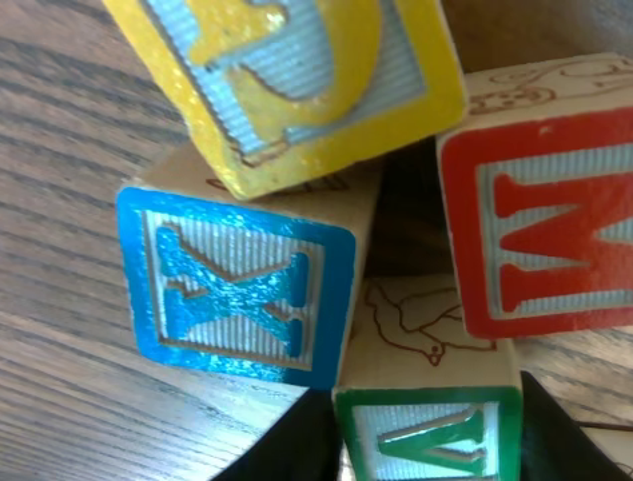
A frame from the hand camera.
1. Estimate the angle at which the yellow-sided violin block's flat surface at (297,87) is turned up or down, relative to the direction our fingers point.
4 deg down
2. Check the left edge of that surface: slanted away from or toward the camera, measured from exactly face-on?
away
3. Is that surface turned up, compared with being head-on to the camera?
no
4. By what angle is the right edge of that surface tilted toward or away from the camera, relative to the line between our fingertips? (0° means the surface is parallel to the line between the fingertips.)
1 deg away
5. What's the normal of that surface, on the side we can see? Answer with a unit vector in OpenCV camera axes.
(-0.18, 0.50, -0.85)
